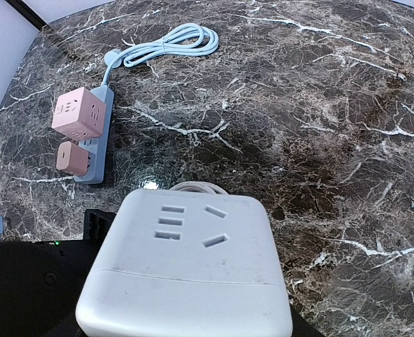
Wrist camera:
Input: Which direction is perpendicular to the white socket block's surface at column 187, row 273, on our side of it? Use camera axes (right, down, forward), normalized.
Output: (0.08, -0.86, -0.50)
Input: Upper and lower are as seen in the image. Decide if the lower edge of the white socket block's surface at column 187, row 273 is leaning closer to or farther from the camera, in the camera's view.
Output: Closer to the camera.
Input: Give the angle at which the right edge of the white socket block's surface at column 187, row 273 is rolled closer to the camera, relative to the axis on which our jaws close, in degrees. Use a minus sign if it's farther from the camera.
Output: -2
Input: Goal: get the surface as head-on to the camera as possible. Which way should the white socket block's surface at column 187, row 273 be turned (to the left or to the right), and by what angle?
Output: Turn it 3 degrees to the left.
